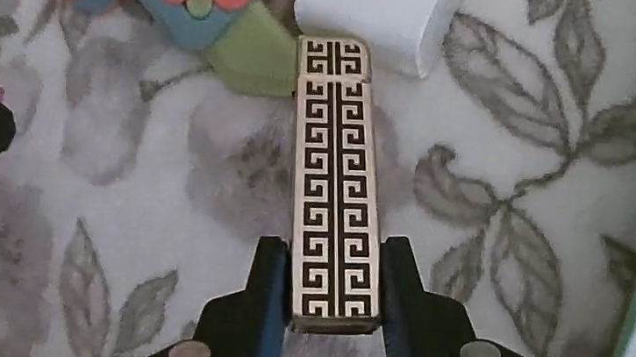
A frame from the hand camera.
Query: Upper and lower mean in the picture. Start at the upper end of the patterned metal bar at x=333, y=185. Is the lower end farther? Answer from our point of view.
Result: No
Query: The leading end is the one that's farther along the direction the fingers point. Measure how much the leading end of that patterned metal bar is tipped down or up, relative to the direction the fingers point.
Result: 40 degrees up
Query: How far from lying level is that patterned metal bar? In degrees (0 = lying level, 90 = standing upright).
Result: 15 degrees
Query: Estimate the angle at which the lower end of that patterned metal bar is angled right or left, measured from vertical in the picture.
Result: 1 degree right
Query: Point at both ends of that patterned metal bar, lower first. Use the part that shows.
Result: x=336, y=333 and x=330, y=35
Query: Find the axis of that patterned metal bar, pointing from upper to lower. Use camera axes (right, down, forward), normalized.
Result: [0.00, 0.88, -0.47]
